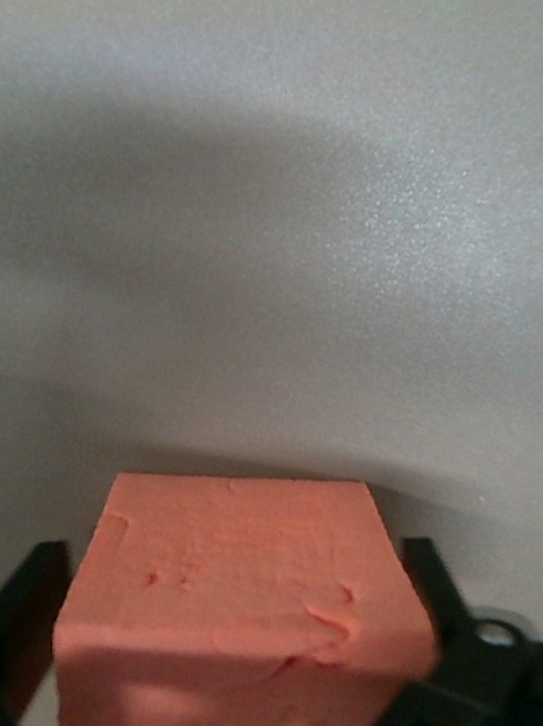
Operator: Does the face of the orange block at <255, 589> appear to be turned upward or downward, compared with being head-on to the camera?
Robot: Up.
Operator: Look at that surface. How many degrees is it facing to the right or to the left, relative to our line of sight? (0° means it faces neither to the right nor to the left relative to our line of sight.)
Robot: Right by 4°.
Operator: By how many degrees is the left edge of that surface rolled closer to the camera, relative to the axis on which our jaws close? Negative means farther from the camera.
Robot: 4
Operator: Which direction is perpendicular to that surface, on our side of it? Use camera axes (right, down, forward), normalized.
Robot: x=0.05, y=-0.96, z=-0.29
